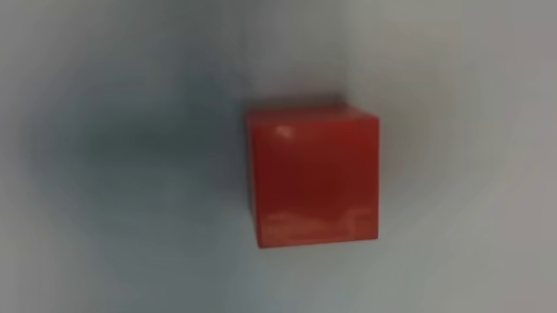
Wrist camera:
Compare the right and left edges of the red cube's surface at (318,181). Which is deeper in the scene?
Right
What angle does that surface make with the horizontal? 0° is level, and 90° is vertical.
1°
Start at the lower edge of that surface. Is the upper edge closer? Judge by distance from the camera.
Yes
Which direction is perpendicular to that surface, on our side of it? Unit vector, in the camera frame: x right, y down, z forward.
(0.08, 0.18, -0.98)
